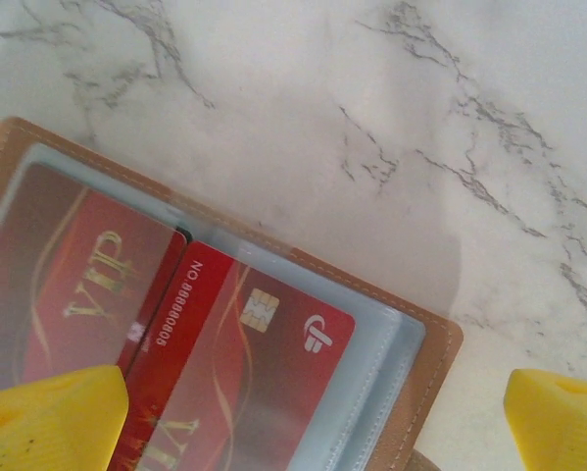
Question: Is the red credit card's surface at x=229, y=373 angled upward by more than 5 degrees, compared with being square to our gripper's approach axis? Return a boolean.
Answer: True

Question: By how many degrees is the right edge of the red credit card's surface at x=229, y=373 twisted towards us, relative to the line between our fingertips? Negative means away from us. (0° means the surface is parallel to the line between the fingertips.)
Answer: 2

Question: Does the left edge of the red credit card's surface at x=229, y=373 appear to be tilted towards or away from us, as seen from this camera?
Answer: Away.

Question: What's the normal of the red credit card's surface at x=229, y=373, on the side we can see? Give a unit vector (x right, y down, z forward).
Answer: x=-0.10, y=-0.03, z=-0.99

